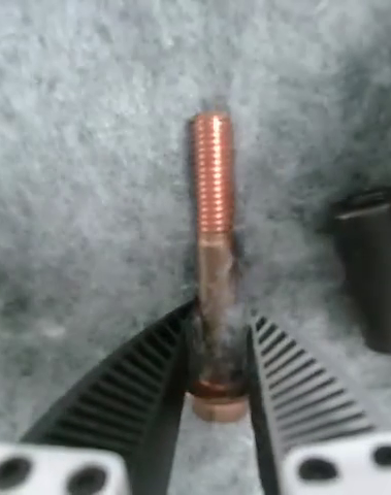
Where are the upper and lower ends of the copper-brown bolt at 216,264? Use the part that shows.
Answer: 214,112 and 217,420
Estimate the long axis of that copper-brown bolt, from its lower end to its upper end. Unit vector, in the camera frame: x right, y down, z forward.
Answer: (-0.02, -1.00, -0.09)
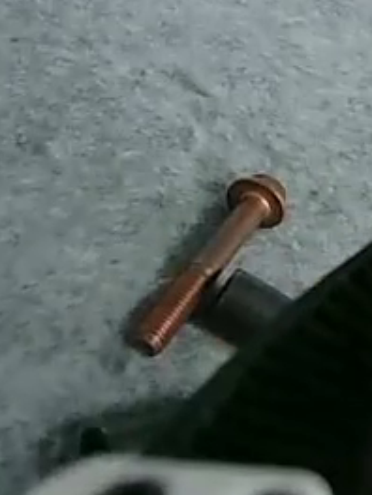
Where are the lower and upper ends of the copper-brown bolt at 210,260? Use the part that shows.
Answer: 140,349 and 274,178
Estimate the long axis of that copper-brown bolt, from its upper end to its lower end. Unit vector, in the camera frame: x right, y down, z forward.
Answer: (-0.47, 0.60, -0.65)
